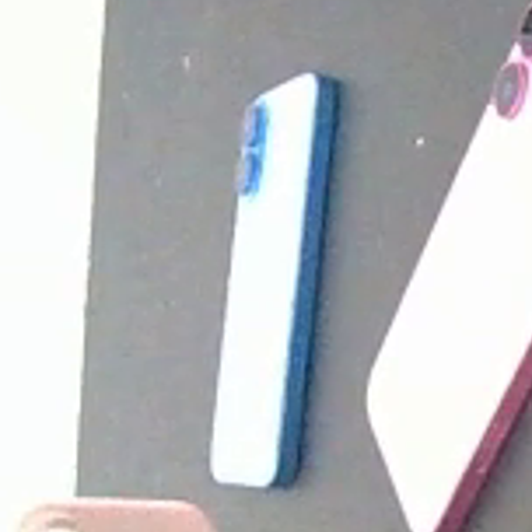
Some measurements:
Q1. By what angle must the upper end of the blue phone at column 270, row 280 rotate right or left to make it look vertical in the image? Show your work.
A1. Ends: upper column 292, row 70; lower column 249, row 486
Result: Turn it left by 6 degrees.

